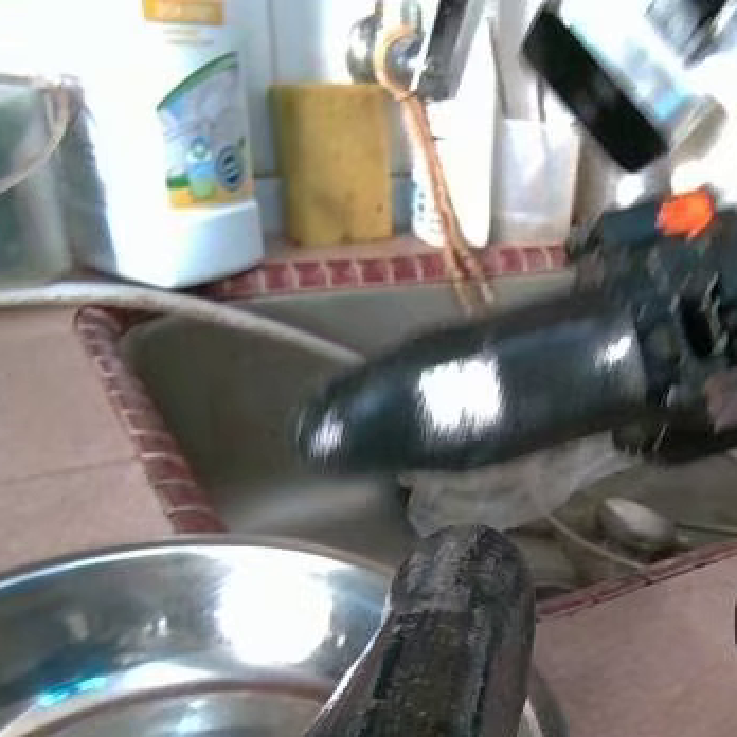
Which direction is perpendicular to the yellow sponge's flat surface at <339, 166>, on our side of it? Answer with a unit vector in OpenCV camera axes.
(0.40, 0.28, -0.87)
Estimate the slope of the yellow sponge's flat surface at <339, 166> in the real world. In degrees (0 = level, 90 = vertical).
87°
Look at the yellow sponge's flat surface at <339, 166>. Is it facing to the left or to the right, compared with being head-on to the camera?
Right
